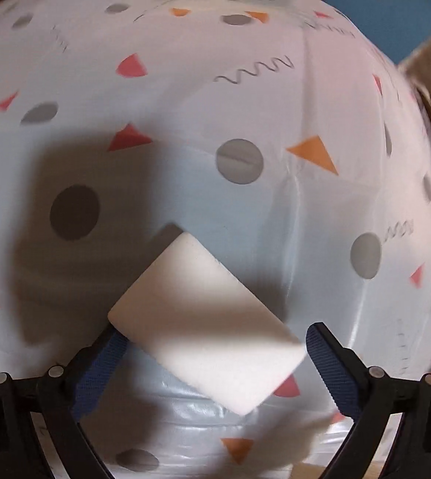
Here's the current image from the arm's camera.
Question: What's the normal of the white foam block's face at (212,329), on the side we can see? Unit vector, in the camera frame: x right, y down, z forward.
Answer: (0.17, -0.11, -0.98)

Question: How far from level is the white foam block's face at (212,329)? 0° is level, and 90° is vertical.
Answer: 6°.

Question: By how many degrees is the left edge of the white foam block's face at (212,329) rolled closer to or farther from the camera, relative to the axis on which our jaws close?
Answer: 9° closer.

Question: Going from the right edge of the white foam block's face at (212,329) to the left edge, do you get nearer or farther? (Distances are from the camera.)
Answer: Nearer.

